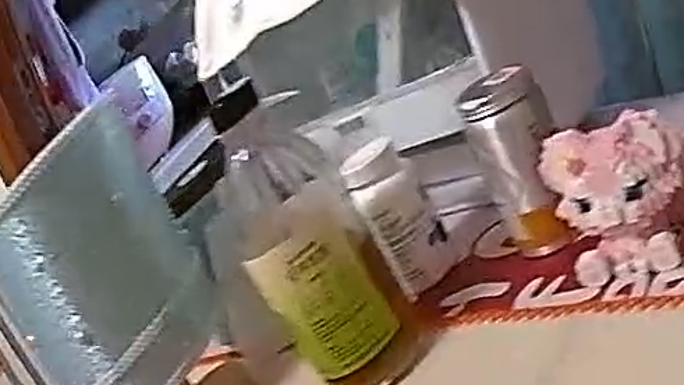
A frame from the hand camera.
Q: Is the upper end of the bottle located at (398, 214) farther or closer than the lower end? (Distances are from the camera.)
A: closer
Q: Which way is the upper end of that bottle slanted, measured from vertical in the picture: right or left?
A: left
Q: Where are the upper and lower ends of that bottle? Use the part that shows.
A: (363, 142) and (435, 284)
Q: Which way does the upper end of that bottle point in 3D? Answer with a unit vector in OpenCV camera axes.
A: x=-0.52, y=-0.84, z=-0.18
